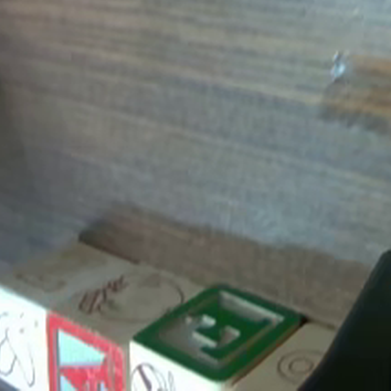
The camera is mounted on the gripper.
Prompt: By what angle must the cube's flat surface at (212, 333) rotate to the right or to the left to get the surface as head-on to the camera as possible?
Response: Turn it right by 5 degrees

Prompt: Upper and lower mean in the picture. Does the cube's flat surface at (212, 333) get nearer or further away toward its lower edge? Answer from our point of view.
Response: Nearer

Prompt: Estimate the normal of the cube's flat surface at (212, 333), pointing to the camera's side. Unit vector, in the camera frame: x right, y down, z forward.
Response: [-0.04, -0.91, -0.41]

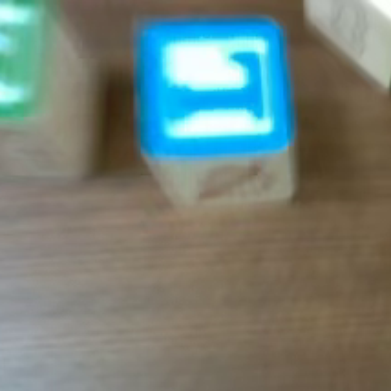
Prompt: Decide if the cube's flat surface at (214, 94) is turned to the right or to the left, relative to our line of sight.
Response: Left

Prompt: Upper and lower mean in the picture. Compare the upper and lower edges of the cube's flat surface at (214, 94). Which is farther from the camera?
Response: Upper

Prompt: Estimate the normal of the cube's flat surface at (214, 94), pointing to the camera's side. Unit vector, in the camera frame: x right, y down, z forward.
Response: [-0.21, -0.35, -0.91]

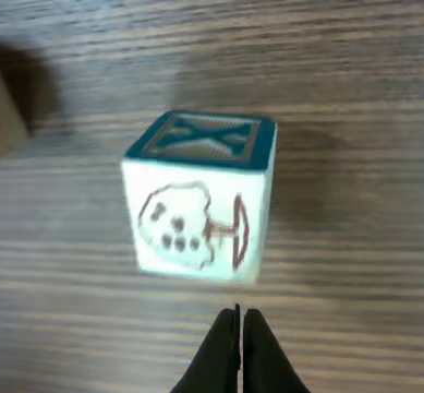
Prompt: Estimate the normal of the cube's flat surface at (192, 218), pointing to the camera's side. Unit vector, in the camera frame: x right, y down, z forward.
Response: [-0.23, 0.48, -0.85]

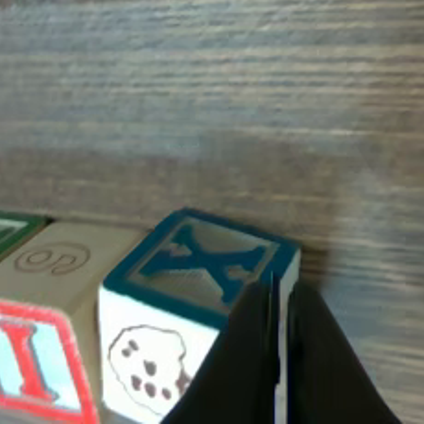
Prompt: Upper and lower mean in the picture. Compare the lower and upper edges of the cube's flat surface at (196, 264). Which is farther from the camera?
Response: Upper

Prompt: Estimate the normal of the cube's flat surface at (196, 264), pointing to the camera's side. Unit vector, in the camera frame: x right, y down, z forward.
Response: [-0.01, -0.82, -0.57]

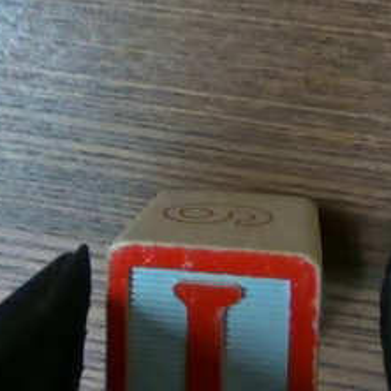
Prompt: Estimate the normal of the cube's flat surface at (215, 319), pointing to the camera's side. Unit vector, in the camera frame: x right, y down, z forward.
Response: [-0.17, 0.23, -0.96]

